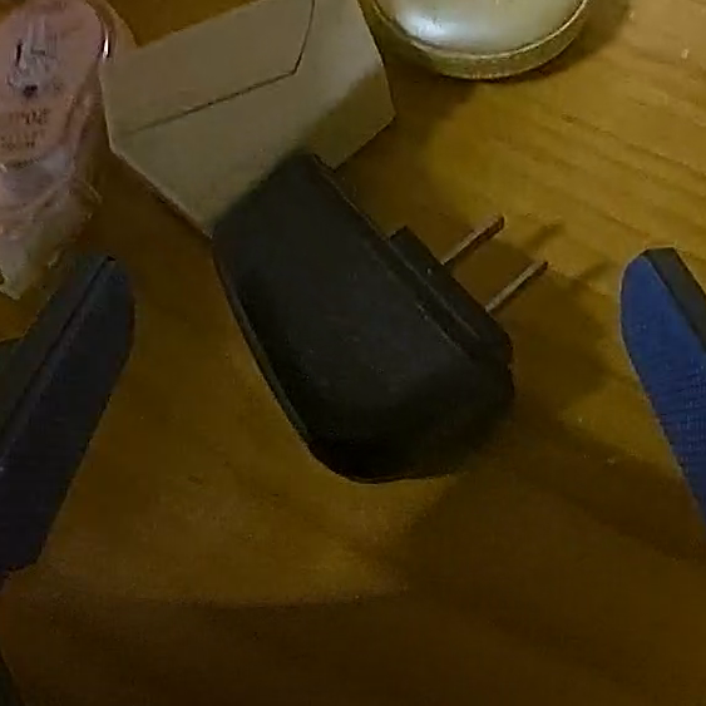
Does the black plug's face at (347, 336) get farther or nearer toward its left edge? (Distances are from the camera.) Farther.
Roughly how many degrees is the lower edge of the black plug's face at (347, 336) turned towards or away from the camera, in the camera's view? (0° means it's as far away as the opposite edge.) 17° towards.
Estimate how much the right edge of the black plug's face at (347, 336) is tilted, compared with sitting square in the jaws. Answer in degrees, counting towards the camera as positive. 13
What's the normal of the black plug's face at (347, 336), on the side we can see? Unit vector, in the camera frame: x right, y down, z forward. (-0.25, -0.27, -0.93)
